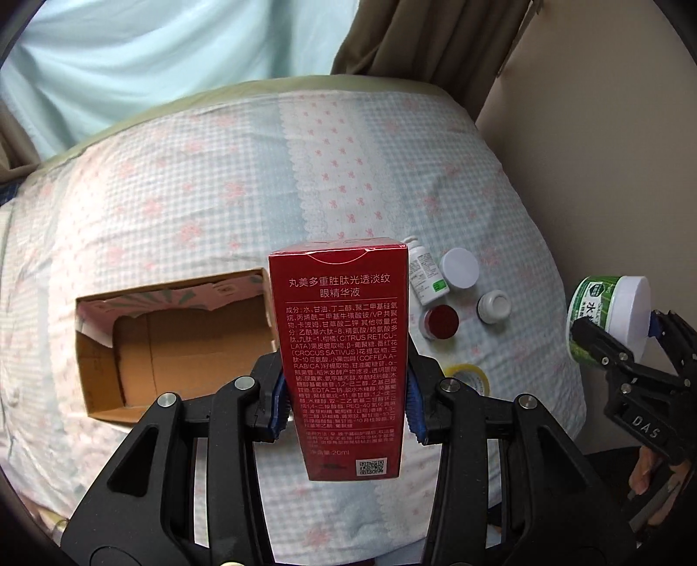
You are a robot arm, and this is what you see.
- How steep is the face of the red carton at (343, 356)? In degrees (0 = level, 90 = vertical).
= 27 degrees
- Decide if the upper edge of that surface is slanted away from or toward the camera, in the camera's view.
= toward the camera
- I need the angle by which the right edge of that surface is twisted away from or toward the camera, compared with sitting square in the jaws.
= 0 degrees
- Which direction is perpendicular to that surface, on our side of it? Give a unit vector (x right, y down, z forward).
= x=0.01, y=0.19, z=-0.98
